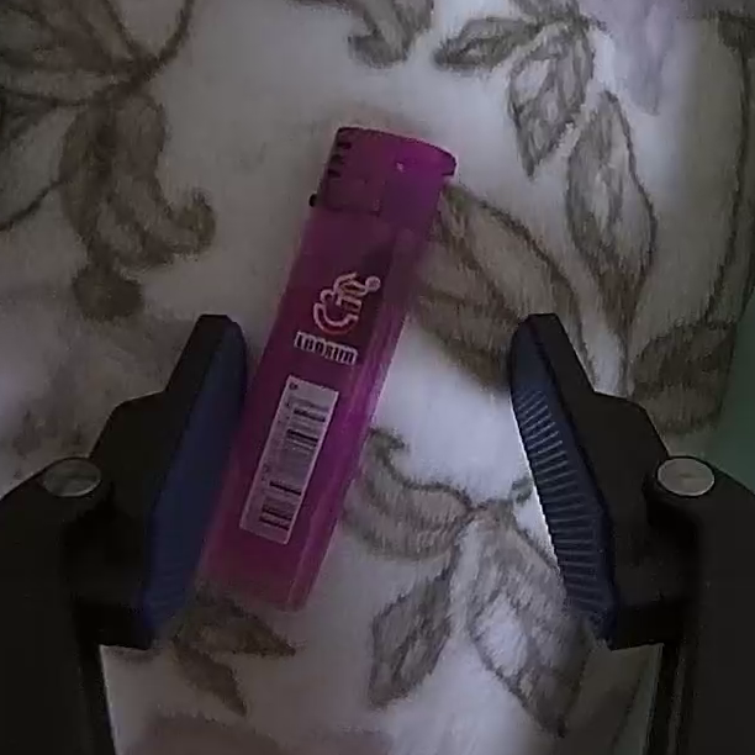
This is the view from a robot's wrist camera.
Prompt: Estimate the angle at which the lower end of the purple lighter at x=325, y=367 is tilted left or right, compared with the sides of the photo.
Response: 18° left.

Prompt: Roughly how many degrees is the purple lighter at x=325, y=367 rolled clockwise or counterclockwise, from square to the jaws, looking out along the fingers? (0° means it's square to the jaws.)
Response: 21° clockwise.

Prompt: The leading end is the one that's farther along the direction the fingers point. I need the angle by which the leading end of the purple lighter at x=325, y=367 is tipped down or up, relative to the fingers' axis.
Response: 55° up.

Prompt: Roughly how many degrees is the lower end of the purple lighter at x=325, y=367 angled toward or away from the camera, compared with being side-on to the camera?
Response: 1° toward the camera.

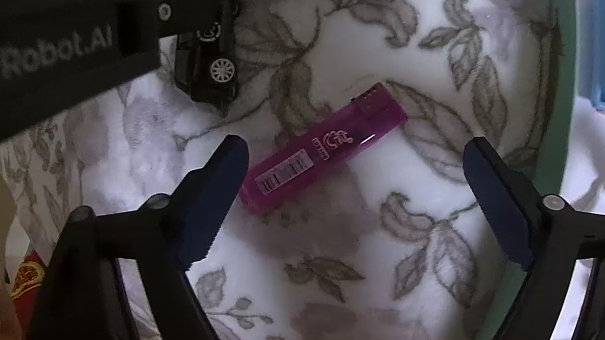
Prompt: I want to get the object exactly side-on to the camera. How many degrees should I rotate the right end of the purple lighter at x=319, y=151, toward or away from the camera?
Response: Turn it 13° away from the camera.

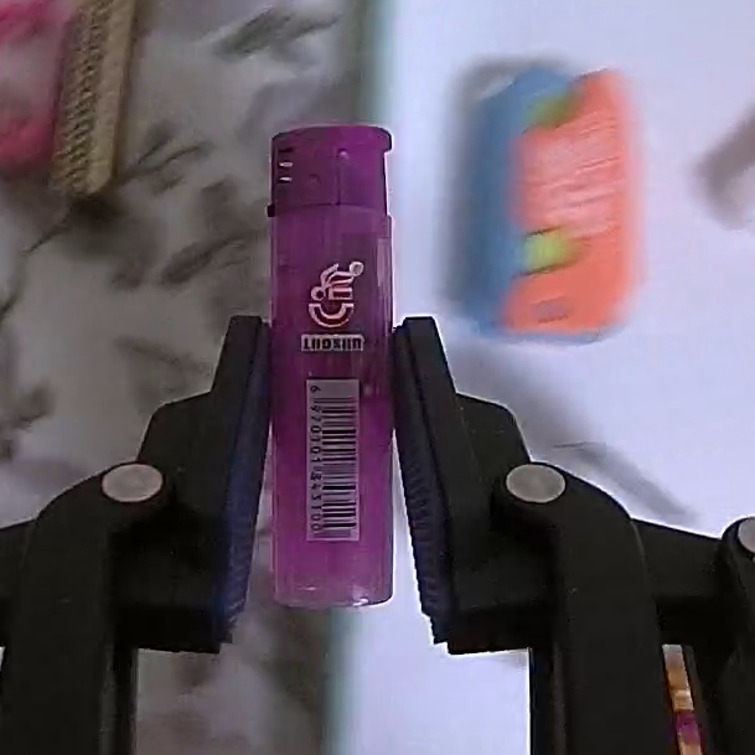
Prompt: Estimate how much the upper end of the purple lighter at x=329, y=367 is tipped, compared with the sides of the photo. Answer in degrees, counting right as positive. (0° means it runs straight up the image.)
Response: -1

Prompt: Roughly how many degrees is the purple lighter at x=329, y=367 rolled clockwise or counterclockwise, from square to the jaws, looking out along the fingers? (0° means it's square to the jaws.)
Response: 1° counterclockwise.

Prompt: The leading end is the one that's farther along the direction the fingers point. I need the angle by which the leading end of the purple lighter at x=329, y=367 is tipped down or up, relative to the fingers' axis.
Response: 63° up.

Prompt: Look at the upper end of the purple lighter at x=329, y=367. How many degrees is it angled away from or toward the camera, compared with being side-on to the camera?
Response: 5° toward the camera.

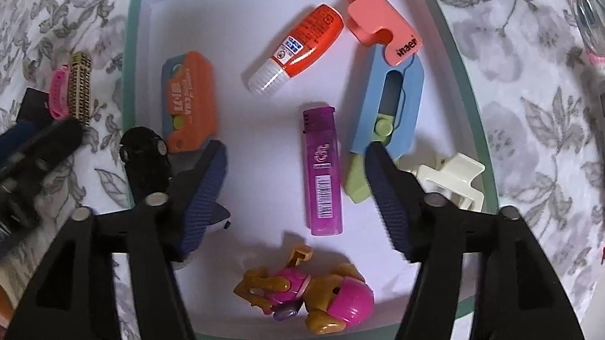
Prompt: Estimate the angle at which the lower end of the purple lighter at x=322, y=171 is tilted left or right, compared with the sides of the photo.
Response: 4° right.

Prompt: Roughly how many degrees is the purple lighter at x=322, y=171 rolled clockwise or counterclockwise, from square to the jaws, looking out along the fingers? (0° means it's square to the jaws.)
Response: 4° counterclockwise.

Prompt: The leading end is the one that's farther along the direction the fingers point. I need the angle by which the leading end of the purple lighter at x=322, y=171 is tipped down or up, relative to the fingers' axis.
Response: 55° up.

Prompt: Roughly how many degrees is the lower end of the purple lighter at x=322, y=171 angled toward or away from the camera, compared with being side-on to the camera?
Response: 1° away from the camera.

